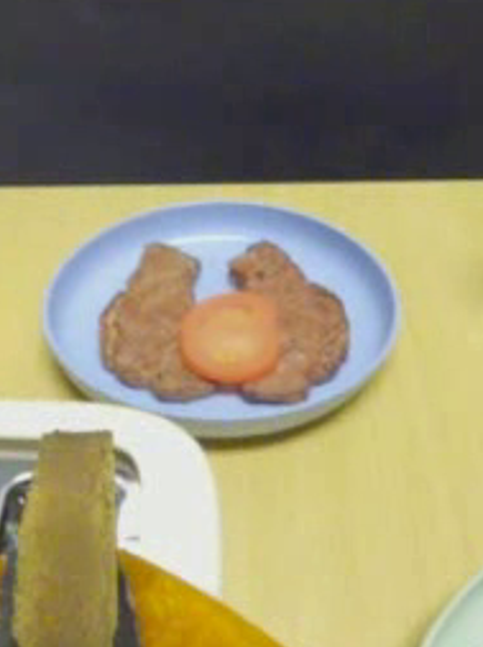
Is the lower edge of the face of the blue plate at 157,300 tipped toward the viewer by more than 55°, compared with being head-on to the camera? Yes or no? No.
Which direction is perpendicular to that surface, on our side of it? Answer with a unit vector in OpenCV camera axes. x=-0.01, y=-0.70, z=-0.71
